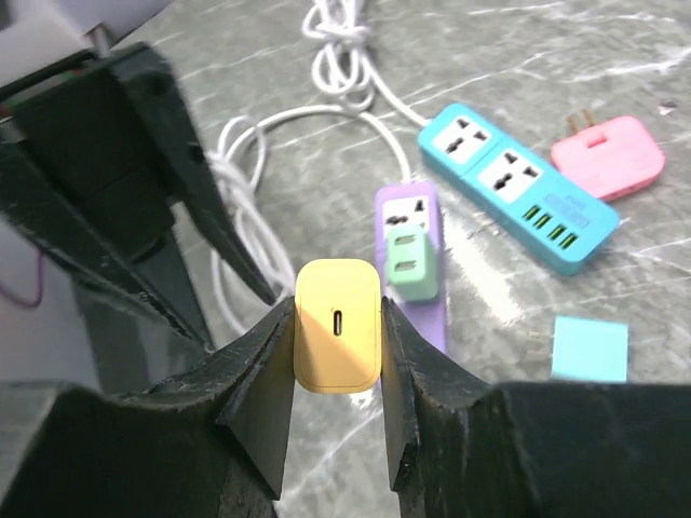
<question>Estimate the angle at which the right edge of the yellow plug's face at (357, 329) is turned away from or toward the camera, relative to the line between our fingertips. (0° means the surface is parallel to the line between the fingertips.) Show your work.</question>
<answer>Normal (right, down, forward): (-0.06, -0.30, -0.95)
Line between the fingertips: (1.00, 0.00, -0.03)
Result: 1° toward the camera</answer>
